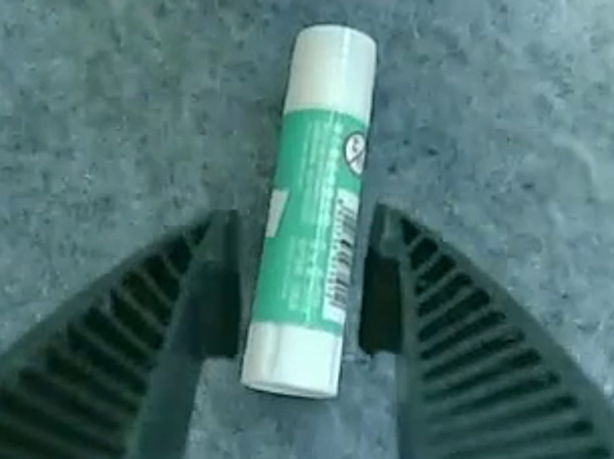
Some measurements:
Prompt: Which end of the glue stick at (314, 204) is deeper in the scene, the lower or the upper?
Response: upper

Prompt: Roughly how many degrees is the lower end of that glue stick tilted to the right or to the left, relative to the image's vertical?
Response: left by 6°

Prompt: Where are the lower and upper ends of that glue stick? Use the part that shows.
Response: (292, 396) and (334, 25)

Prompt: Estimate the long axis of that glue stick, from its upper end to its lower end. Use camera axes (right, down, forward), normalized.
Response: [-0.11, 0.96, -0.27]

